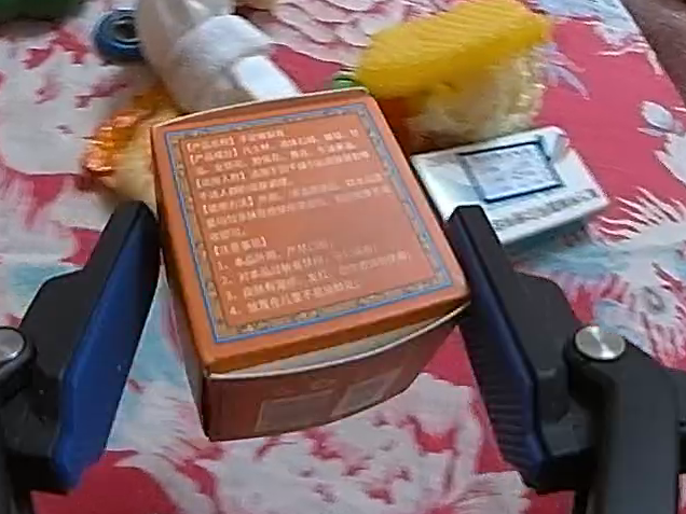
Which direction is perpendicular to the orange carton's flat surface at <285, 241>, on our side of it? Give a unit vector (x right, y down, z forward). x=0.10, y=-0.39, z=-0.91
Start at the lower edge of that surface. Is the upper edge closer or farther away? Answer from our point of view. Farther away
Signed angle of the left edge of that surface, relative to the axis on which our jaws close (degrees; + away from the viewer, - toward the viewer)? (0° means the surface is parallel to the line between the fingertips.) -2
